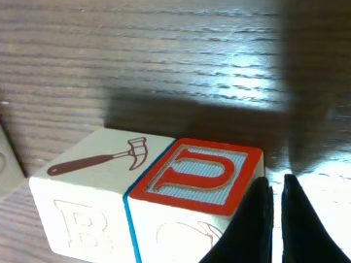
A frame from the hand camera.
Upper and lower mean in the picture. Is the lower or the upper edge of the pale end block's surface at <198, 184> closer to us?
lower

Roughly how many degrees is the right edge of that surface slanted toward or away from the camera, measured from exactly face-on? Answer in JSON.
{"direction": "toward", "degrees": 13}

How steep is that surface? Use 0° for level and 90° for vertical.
83°

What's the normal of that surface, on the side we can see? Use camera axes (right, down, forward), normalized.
(-0.19, -0.79, -0.58)

